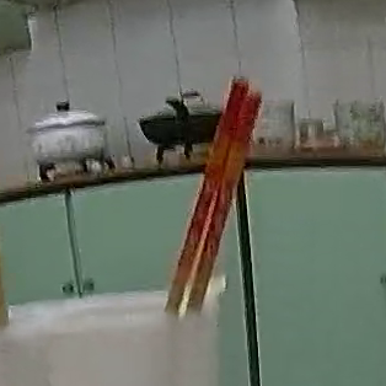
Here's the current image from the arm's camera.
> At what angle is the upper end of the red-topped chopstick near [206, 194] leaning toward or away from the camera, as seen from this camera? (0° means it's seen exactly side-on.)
toward the camera by 18°
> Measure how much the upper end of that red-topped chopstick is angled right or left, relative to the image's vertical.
right by 16°
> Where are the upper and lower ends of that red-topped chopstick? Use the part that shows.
[242, 77] and [172, 314]
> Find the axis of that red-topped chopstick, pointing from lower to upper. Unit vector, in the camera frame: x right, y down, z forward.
(0.24, -0.92, -0.31)
